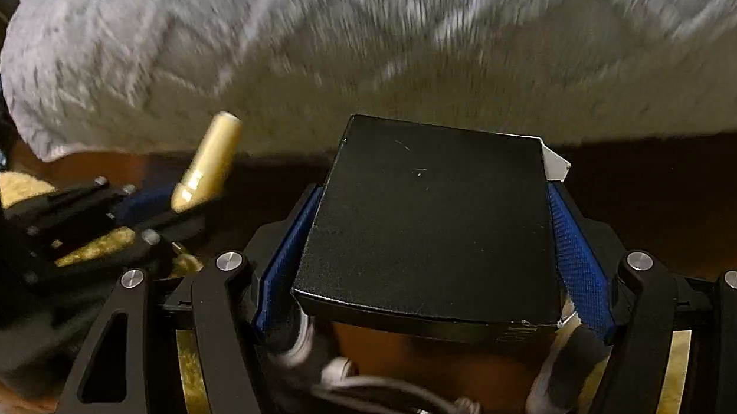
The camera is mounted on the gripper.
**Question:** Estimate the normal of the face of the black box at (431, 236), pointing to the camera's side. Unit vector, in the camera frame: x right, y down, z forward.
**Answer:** [-0.01, -0.58, -0.81]

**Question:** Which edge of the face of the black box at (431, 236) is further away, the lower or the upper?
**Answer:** The upper edge.

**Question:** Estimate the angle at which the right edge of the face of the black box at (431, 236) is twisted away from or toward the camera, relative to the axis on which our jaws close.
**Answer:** Away from the camera by 6°.

